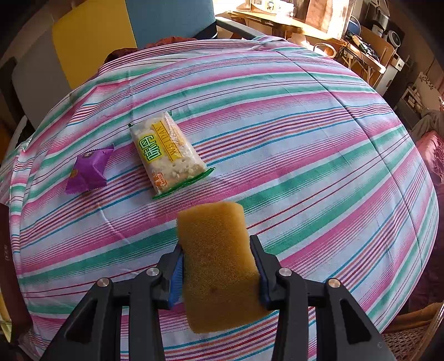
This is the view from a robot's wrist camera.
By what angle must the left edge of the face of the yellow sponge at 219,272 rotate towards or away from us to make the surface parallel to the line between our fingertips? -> Turn it towards us by 11°.
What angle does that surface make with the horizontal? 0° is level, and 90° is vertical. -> 10°.
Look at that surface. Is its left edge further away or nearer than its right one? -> Further away.
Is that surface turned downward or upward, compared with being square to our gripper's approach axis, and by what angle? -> Up by 34°.
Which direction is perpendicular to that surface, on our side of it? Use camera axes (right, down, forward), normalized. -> x=-0.17, y=-0.39, z=-0.91
